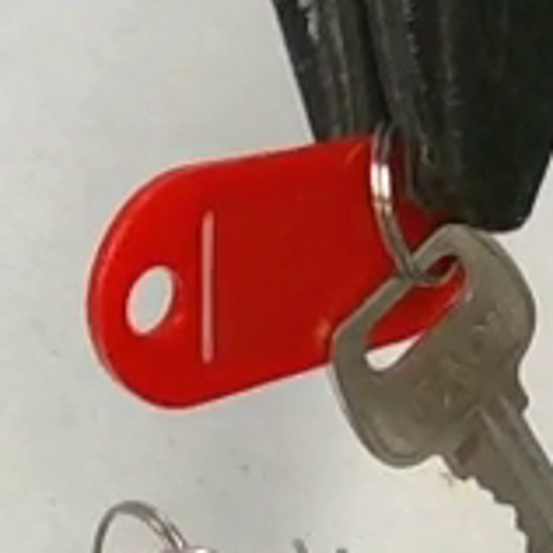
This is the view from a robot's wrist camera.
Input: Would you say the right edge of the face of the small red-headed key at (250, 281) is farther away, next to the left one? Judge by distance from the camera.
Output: yes
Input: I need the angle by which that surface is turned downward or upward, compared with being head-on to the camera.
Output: 13 degrees down
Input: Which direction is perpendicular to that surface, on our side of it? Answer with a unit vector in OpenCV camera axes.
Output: x=0.63, y=0.18, z=-0.76
